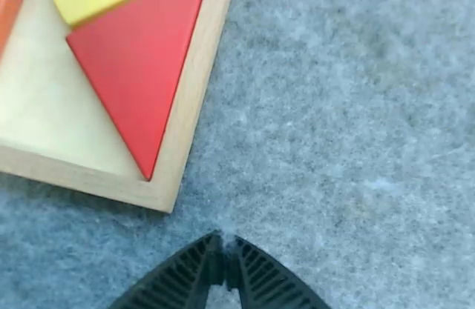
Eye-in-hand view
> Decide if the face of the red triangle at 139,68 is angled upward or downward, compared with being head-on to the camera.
upward
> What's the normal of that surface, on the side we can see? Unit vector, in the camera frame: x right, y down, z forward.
(0.03, -0.19, -0.98)
